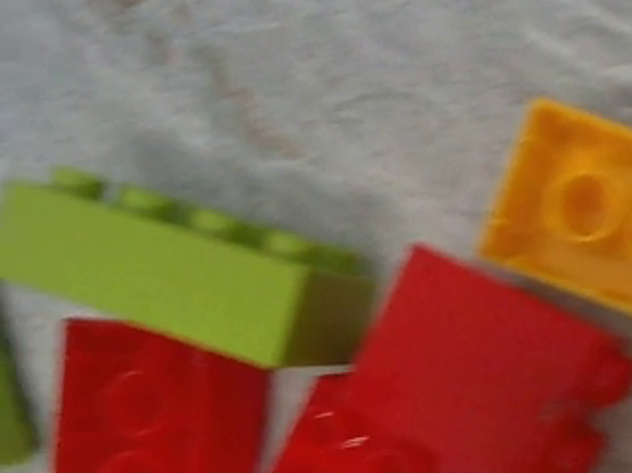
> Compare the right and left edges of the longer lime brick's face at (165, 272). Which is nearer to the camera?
The right edge.
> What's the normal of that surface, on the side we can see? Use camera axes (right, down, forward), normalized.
(-0.50, -0.14, -0.86)
